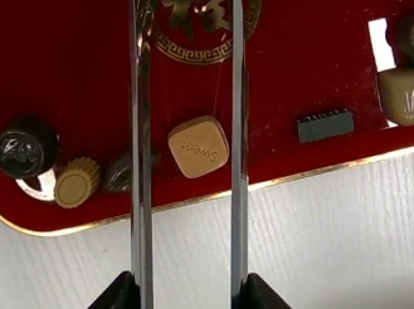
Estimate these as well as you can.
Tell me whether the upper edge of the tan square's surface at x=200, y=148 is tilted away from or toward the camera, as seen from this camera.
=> Toward
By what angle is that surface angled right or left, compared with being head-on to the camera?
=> Right by 1 deg
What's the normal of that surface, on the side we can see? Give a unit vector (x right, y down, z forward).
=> (0.02, 0.22, -0.98)
